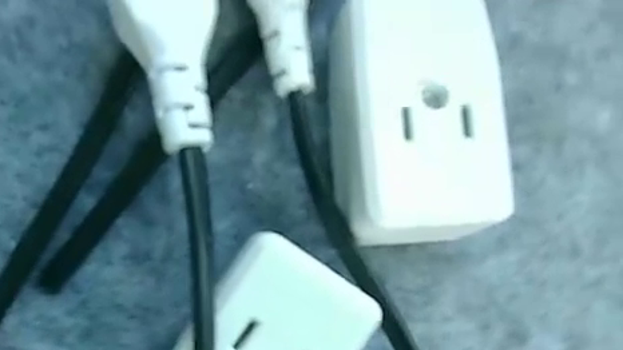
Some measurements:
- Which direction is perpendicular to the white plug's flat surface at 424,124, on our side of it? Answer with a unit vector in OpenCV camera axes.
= x=0.23, y=-0.27, z=-0.94
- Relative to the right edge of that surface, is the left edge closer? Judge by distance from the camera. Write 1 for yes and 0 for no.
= 1
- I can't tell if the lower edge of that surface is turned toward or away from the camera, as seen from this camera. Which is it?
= toward
